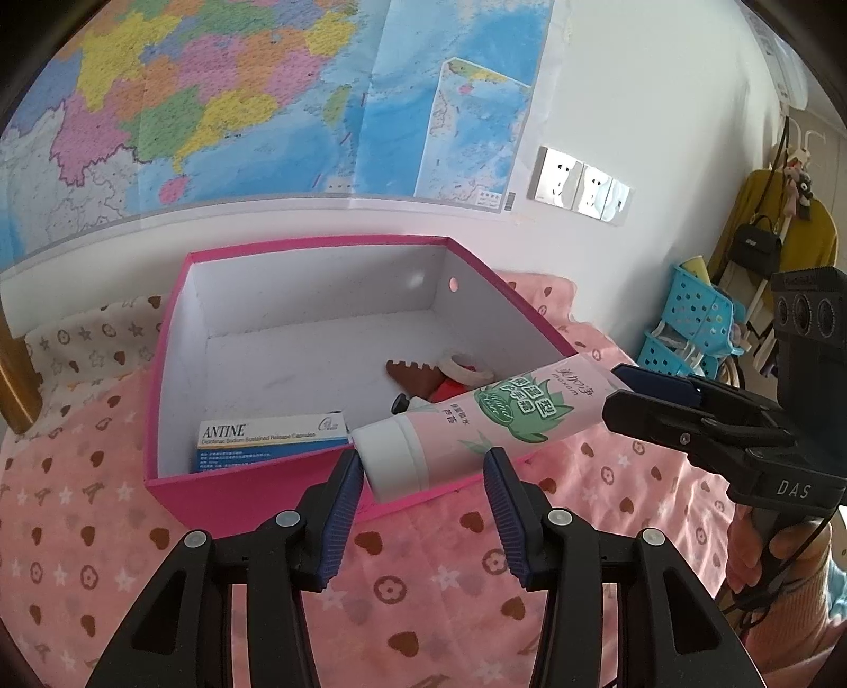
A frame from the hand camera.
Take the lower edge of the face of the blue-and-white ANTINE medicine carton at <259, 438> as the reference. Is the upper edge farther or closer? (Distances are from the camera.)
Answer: farther
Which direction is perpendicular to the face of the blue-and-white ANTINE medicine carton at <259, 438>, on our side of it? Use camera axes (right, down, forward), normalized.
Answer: (0.21, -0.76, -0.62)
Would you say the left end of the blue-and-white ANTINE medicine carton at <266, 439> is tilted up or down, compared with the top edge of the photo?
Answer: down
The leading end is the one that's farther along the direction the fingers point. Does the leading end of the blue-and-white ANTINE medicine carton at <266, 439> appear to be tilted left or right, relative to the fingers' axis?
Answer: right
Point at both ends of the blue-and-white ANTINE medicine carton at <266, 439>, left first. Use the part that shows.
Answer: <187, 449> and <347, 427>
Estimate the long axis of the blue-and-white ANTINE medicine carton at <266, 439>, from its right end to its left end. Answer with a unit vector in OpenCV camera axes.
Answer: (-0.91, 0.09, -0.41)
